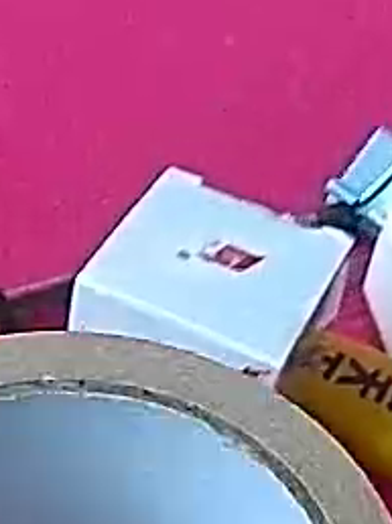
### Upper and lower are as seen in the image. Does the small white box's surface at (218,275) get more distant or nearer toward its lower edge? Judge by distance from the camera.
nearer

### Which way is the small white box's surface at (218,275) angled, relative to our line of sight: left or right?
right

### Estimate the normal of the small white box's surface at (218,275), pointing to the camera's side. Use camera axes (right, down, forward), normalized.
x=0.13, y=-0.74, z=-0.66

